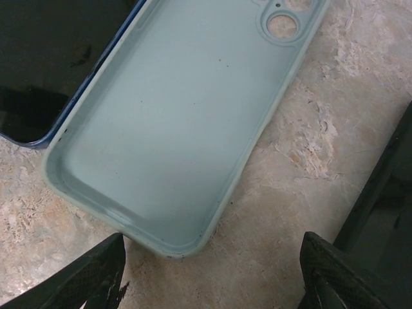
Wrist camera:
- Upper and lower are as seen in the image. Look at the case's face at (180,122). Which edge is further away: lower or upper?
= Upper.
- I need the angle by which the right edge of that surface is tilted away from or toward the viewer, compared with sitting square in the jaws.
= Away by 1 degree.
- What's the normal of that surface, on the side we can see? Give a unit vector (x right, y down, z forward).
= x=-0.01, y=-0.20, z=-0.98
